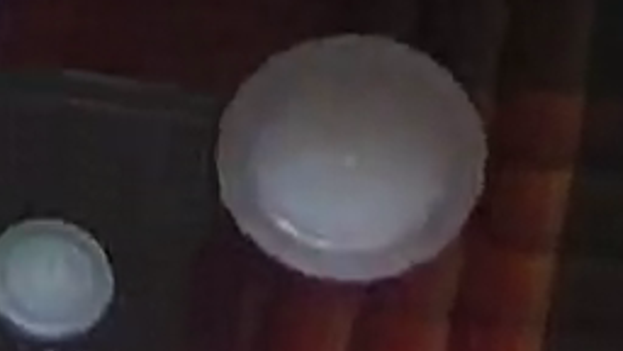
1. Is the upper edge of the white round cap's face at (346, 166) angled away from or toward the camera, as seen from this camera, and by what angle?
3 deg away
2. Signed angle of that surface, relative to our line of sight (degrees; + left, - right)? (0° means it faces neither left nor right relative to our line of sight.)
2
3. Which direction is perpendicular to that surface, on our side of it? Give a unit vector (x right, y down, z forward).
x=-0.06, y=-0.05, z=-1.00
